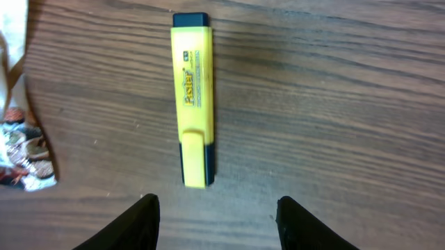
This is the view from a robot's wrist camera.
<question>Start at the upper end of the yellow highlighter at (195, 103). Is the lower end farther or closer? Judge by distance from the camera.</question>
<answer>farther</answer>
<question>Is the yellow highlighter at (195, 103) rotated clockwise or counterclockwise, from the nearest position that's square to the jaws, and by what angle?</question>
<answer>0 degrees</answer>
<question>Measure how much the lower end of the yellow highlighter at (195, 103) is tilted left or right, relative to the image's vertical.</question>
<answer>2 degrees right</answer>
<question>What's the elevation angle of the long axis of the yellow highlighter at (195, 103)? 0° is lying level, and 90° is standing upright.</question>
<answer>1 degree</answer>
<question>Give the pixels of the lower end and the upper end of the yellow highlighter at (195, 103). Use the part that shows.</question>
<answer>(198, 188) and (192, 12)</answer>
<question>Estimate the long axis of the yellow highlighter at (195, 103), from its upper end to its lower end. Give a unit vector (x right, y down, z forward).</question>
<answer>[0.00, 0.95, 0.32]</answer>
